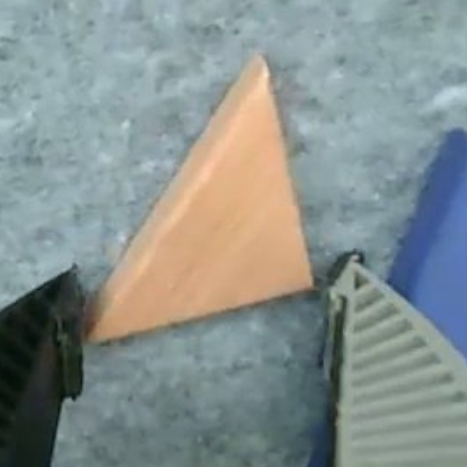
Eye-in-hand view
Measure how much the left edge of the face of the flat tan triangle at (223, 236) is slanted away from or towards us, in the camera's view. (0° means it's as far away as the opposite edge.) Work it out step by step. Normal (right, down, forward): [0.11, 0.47, -0.88]
Result: towards us by 6 degrees
